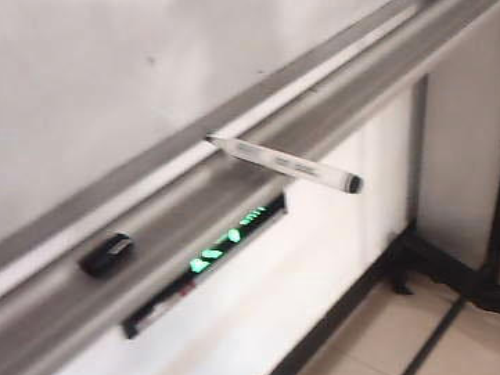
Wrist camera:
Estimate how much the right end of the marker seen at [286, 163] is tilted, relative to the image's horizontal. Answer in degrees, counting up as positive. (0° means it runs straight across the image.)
-17
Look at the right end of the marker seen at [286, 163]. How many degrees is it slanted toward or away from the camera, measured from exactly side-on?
34° toward.
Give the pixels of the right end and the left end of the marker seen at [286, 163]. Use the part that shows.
[361, 186] and [205, 138]
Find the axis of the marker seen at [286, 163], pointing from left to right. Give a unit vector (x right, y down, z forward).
(0.78, 0.25, -0.58)
